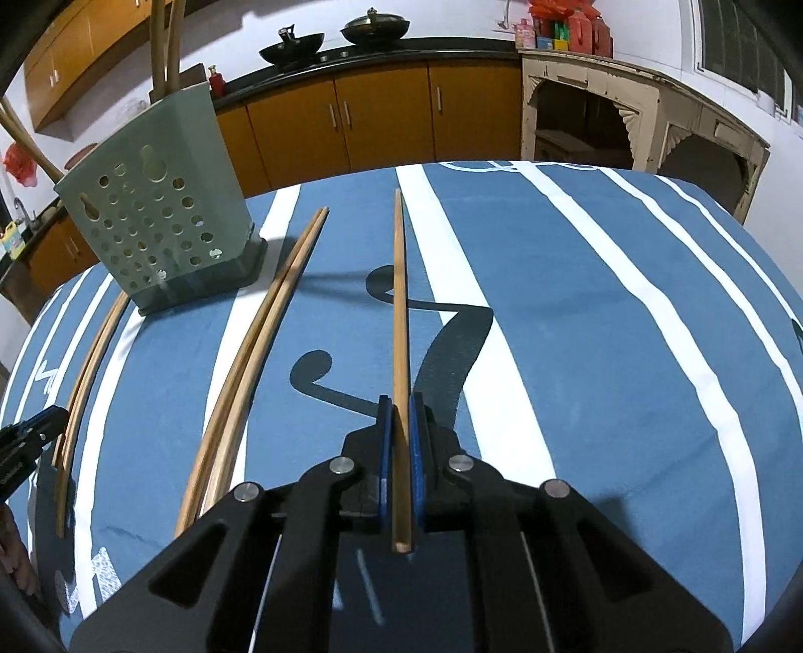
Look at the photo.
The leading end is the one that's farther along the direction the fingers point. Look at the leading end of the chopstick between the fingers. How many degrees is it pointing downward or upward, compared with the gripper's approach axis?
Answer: 34 degrees up
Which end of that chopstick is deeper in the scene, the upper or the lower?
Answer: Upper
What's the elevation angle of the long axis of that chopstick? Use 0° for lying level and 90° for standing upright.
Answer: 1 degree
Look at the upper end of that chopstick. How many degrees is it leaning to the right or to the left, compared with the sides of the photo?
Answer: 1 degree left
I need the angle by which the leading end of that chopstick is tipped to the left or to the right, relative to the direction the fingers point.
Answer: 1 degree left
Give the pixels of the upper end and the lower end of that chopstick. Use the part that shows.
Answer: (399, 189) and (402, 553)
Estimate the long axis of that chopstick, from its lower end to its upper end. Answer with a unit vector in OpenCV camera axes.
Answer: [-0.01, -0.75, 0.66]
